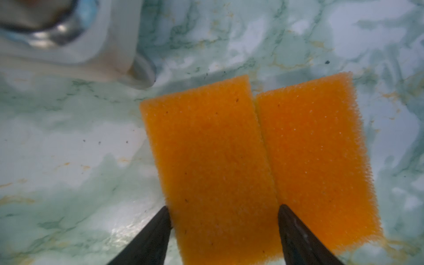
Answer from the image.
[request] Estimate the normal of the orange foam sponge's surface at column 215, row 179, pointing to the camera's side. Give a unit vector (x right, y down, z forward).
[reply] x=-0.02, y=0.04, z=-1.00
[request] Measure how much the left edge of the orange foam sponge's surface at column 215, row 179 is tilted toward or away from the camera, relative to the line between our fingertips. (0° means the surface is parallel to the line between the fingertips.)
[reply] 3° toward the camera
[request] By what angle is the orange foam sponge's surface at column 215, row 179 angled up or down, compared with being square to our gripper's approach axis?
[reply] 26° up
